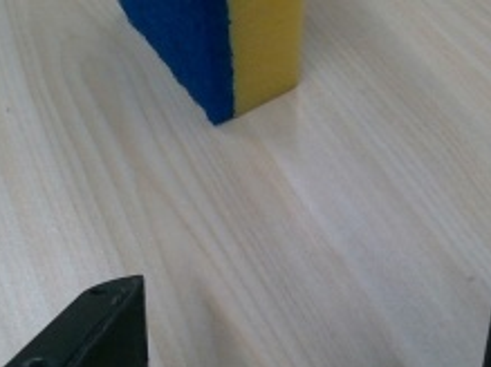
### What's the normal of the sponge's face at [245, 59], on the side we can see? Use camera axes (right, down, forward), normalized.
x=0.52, y=0.68, z=-0.52

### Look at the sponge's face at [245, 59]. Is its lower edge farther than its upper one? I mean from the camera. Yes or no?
Yes

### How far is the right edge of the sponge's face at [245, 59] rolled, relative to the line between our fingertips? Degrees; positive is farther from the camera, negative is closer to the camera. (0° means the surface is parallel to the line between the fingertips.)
33

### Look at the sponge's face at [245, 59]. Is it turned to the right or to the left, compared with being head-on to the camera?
Right

